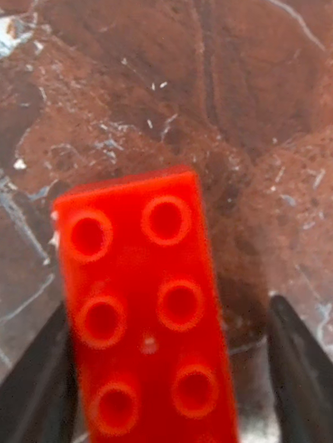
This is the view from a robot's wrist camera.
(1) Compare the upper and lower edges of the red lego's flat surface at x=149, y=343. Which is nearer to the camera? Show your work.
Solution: Normal (right, down, forward): (-0.03, 0.24, -0.97)
Result: the upper edge
